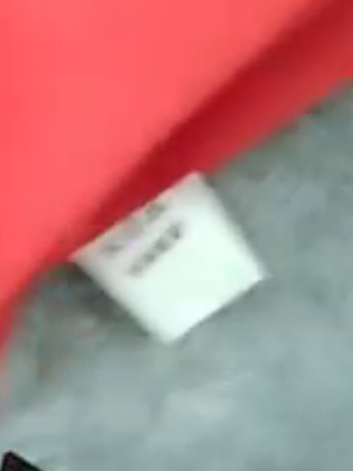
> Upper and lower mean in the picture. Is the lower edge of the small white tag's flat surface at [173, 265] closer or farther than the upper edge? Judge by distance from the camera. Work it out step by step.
Normal (right, down, forward): x=0.26, y=0.30, z=-0.92
Result: Farther.
